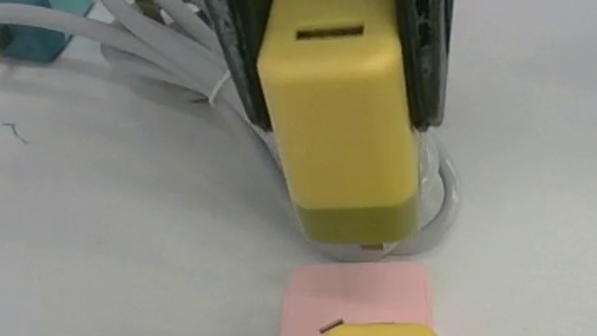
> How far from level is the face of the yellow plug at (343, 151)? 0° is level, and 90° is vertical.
86°
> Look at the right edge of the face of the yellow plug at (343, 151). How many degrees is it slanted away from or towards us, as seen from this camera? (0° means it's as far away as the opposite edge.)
Towards by 6°
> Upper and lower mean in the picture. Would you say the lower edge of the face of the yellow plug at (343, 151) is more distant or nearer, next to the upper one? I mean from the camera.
More distant
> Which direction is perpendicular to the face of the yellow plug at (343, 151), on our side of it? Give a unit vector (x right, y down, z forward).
x=-0.12, y=0.66, z=-0.74
